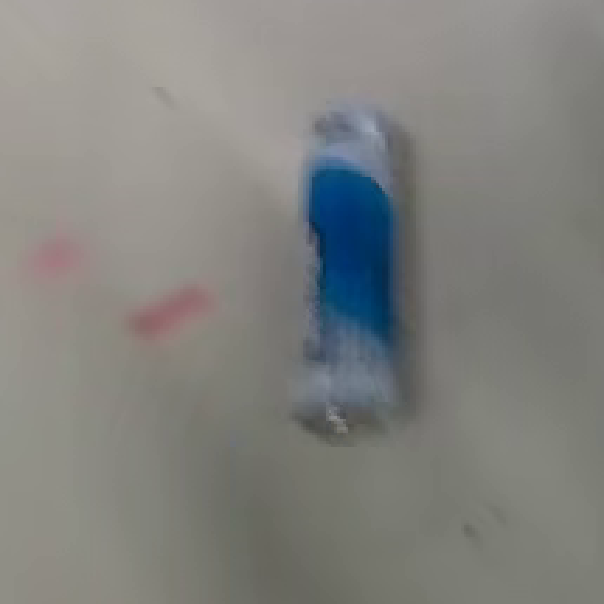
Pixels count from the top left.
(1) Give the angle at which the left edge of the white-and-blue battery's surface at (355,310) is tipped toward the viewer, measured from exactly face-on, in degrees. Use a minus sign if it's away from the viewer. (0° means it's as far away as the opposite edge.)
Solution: 6
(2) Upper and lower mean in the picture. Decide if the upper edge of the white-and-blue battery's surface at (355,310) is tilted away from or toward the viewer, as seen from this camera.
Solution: Away
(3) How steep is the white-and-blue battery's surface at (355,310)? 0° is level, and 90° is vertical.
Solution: 3°
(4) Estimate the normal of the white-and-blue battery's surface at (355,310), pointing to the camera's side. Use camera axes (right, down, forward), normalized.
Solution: x=0.05, y=-0.47, z=-0.88
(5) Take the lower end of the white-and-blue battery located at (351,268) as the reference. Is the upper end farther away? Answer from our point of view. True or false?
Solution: True
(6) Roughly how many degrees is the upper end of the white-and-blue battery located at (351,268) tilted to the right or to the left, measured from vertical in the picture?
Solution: Right by 1°
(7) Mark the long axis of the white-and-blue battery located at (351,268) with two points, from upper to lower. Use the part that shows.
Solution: (353,107) and (349,438)
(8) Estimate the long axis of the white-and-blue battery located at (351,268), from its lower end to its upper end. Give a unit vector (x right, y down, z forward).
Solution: x=0.04, y=-0.88, z=0.47
